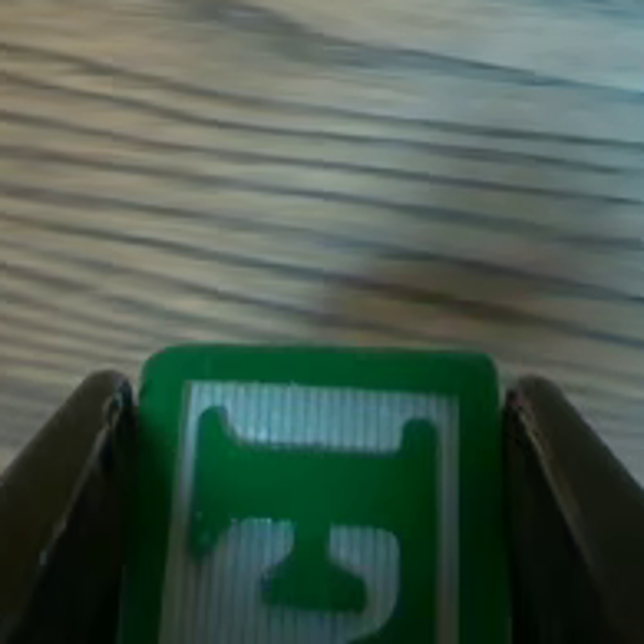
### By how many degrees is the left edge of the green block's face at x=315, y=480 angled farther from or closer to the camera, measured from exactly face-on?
farther from the camera by 1°

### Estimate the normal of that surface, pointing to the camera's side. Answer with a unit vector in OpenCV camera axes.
[0.00, -0.11, -0.99]

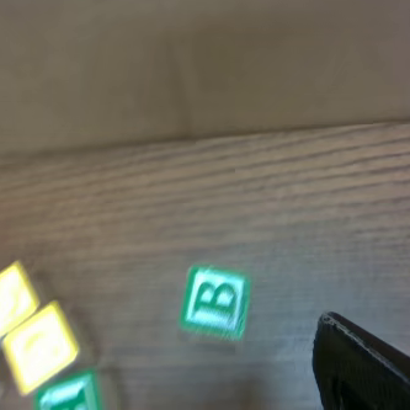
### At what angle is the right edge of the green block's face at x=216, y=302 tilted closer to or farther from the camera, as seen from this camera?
closer to the camera by 2°

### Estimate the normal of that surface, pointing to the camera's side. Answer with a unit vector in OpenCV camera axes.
[-0.06, -0.45, -0.89]

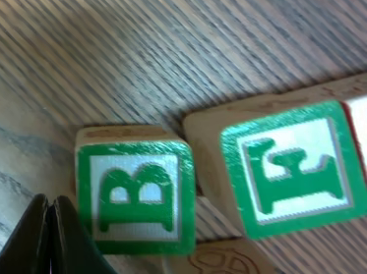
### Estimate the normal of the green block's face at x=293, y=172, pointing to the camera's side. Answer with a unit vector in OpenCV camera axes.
[0.25, 0.18, -0.95]

